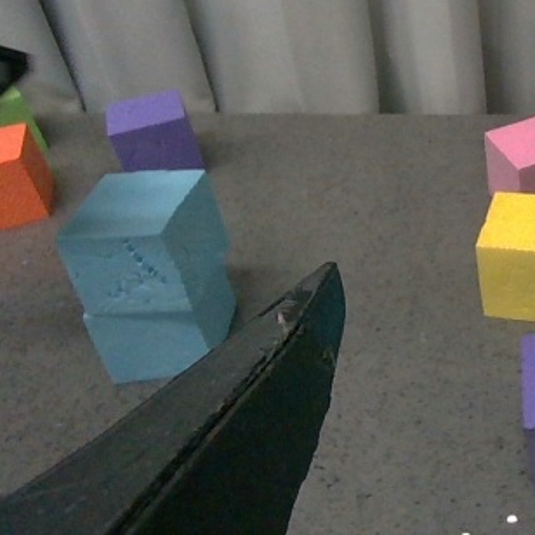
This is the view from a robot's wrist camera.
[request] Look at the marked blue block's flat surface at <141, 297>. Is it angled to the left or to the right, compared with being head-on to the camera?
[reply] left
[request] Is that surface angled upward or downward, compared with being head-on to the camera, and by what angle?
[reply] 46 degrees down
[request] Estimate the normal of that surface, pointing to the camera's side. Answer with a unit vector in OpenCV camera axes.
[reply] [-0.18, 0.66, -0.73]
